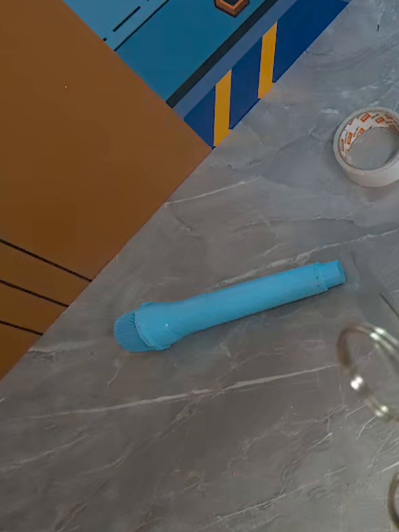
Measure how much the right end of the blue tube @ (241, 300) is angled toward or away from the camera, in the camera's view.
23 degrees toward the camera
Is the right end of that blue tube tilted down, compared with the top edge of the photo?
no
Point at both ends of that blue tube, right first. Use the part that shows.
(342, 268) and (116, 339)
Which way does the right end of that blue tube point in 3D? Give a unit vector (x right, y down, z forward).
(0.85, -0.31, -0.42)
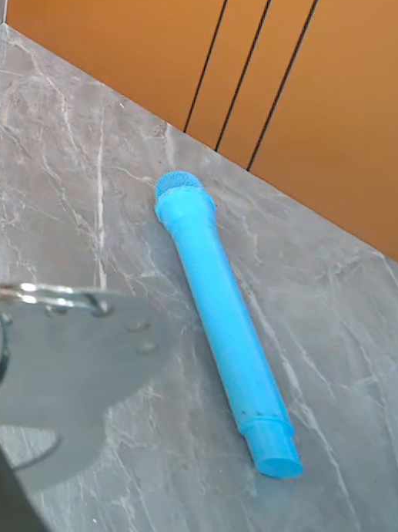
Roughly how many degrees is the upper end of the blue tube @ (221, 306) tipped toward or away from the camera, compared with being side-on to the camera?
34 degrees away from the camera
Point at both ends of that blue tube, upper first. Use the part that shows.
(171, 171) and (284, 478)
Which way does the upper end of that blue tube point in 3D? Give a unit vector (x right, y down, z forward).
(-0.20, -0.79, 0.58)
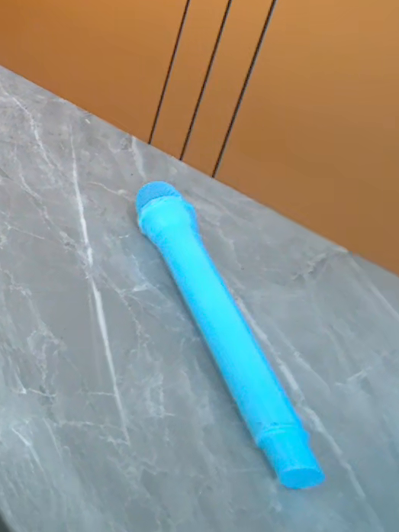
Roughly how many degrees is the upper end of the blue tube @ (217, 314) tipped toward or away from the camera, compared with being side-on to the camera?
33 degrees away from the camera
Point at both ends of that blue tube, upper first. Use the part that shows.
(148, 183) and (307, 488)
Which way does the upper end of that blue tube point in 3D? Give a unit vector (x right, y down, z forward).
(-0.33, -0.75, 0.57)
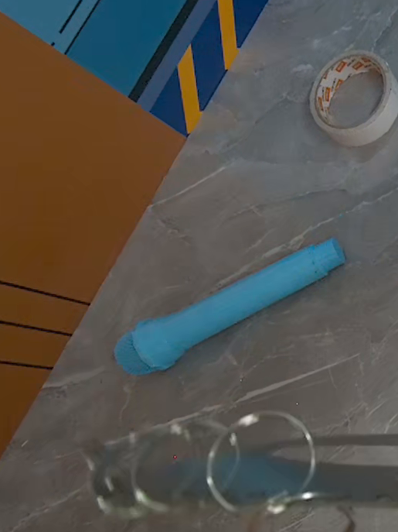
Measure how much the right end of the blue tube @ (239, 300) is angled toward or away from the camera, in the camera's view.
26 degrees toward the camera
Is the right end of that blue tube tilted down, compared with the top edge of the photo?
no
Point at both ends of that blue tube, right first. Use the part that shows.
(340, 247) and (119, 364)
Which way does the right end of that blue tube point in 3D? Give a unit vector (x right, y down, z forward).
(0.77, -0.45, -0.45)
